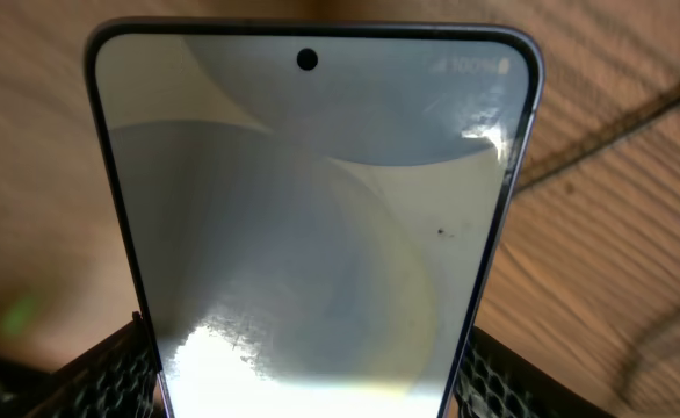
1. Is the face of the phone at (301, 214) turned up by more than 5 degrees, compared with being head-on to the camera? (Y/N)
N
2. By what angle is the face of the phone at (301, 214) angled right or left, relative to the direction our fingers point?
2 degrees left
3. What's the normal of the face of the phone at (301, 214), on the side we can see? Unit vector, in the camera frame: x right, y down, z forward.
x=0.03, y=0.43, z=-0.90
